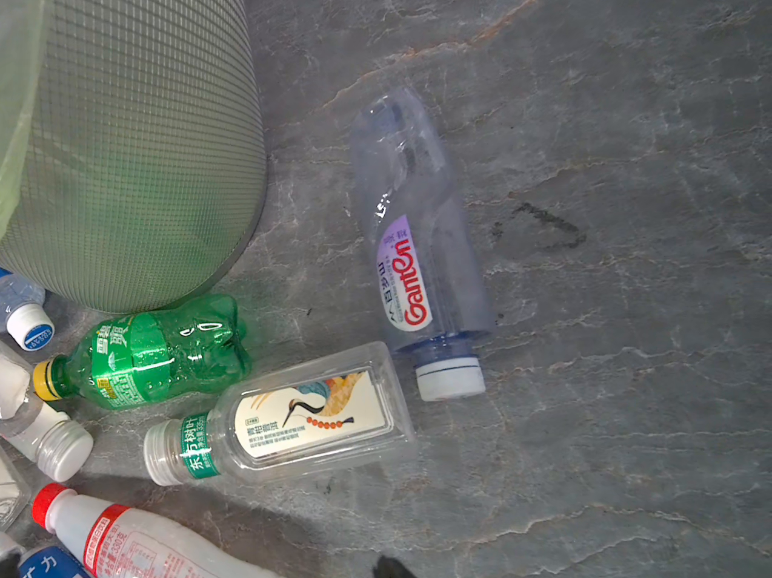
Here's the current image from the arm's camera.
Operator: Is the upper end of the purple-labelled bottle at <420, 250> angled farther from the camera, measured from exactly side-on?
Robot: Yes
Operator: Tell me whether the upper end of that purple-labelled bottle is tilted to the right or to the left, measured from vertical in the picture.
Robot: Left
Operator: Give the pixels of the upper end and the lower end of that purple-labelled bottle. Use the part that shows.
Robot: <386, 94> and <452, 398>
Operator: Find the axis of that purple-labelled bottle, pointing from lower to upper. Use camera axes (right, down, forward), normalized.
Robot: [-0.20, -0.93, 0.32]
